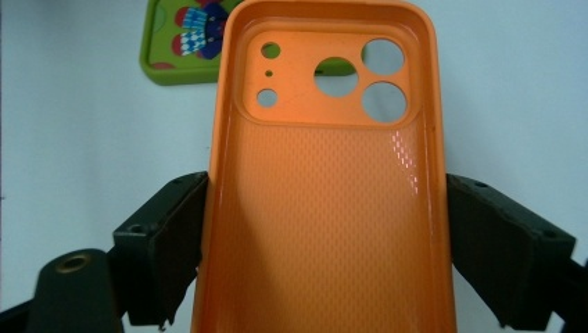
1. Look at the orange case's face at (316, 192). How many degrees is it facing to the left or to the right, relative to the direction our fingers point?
1 degree left.
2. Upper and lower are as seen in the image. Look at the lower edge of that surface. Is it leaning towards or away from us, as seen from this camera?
Towards.
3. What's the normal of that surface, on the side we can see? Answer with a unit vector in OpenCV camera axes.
x=-0.01, y=-0.24, z=-0.97
